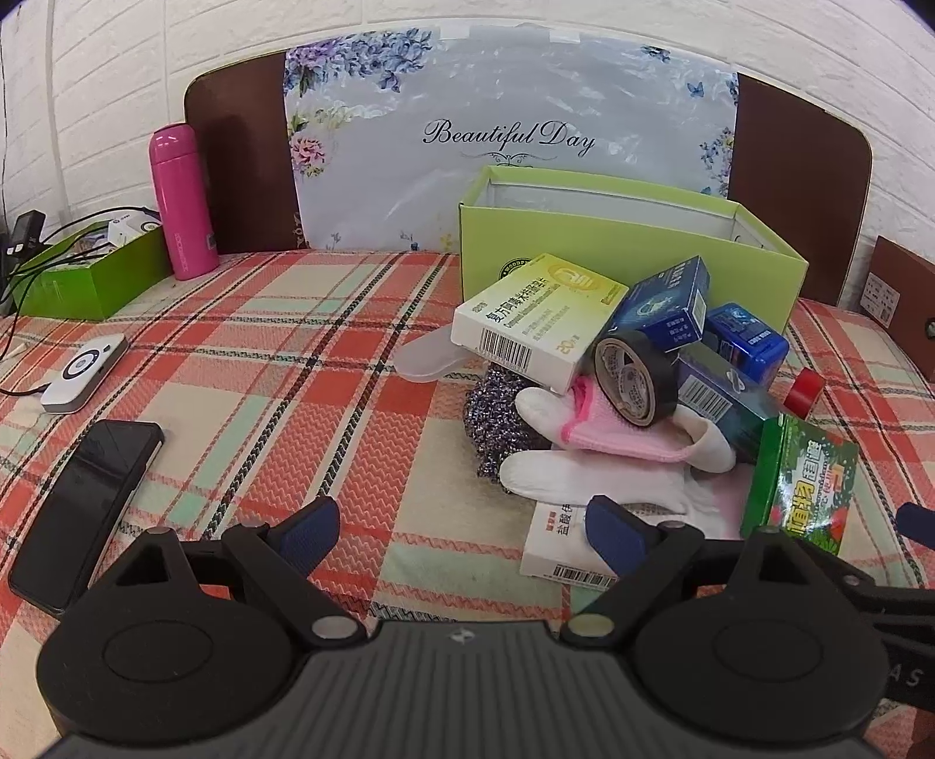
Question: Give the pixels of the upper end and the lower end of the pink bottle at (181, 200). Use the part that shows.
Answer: (169, 125) and (199, 275)

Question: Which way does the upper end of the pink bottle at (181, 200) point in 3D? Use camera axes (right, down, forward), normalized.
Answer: x=-0.02, y=-0.82, z=-0.57

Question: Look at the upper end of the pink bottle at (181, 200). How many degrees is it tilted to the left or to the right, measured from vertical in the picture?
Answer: to the left by 11°

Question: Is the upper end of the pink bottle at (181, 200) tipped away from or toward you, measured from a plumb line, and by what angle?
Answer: away from me by 4°

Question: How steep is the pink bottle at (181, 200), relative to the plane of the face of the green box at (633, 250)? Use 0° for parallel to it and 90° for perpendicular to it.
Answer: 5°

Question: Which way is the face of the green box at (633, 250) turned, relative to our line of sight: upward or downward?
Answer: downward

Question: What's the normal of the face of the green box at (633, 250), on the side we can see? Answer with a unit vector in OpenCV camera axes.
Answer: x=-0.16, y=0.64, z=-0.75

